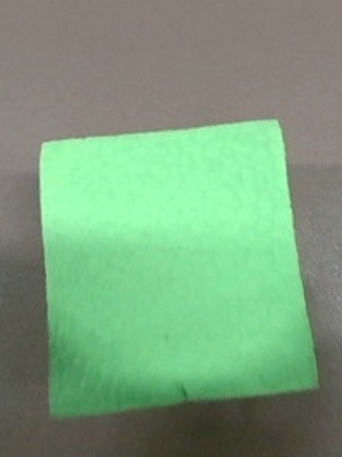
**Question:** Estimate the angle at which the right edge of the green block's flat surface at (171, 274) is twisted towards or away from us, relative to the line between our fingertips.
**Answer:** towards by 4 deg

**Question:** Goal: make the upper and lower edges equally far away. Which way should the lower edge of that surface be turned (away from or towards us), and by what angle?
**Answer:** 0 deg

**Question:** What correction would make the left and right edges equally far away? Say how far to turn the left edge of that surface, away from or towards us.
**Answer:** turn it towards us by 7 deg

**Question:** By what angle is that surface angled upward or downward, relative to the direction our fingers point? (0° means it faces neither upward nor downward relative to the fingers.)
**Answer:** up by 26 deg

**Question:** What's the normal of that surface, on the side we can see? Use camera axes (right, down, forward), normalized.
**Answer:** [-0.12, -0.07, -0.99]

